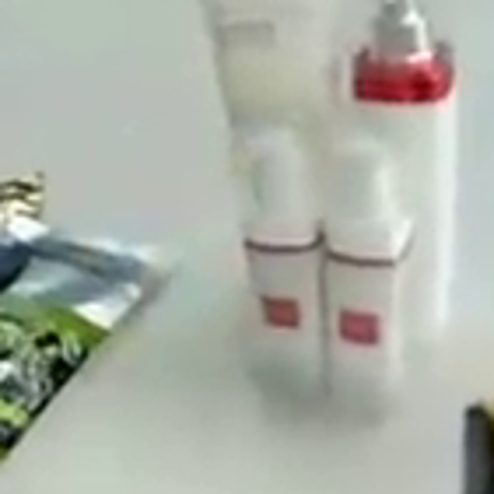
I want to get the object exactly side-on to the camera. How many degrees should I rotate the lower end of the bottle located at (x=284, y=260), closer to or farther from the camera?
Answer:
turn it 34 degrees closer to the camera
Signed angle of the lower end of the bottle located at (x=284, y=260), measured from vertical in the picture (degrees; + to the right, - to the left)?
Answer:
4
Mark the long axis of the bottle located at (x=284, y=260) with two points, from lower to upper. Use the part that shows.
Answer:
(x=290, y=393) and (x=272, y=128)
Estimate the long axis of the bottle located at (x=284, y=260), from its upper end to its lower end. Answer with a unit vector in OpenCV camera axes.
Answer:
x=0.09, y=0.85, z=0.52
